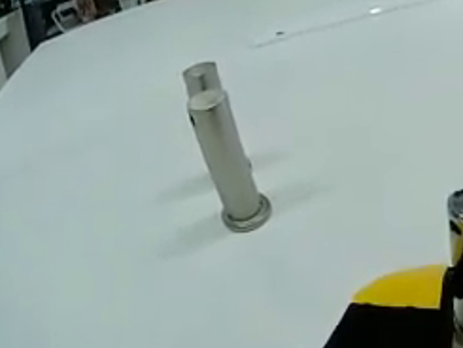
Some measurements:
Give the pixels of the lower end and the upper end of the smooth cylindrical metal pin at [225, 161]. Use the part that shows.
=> [254, 229] and [202, 91]
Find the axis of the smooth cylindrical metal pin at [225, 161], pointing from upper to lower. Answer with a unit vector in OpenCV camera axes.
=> [0.31, 0.78, 0.54]
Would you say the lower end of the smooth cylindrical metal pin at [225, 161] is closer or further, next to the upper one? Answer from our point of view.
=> Further
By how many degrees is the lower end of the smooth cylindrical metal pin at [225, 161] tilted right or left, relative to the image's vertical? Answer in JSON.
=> {"direction": "right", "degrees": 21}
